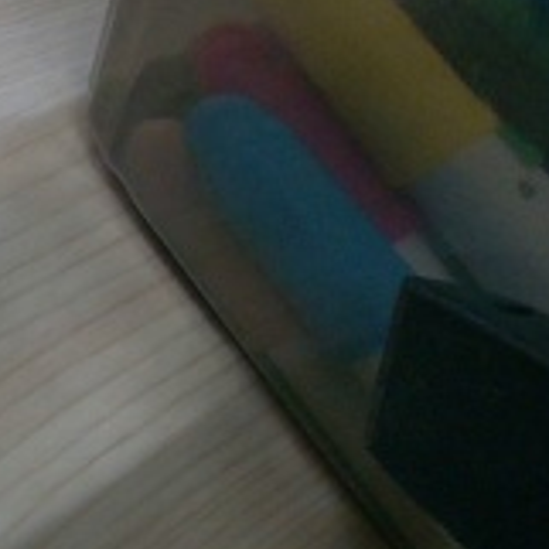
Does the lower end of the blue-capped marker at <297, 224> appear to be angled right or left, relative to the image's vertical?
Right

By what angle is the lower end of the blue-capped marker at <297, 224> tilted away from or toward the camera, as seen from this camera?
Away by 1°

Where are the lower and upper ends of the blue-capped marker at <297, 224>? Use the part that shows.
<396, 359> and <205, 99>

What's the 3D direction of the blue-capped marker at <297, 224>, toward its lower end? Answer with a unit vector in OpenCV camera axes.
(0.55, 0.83, 0.06)

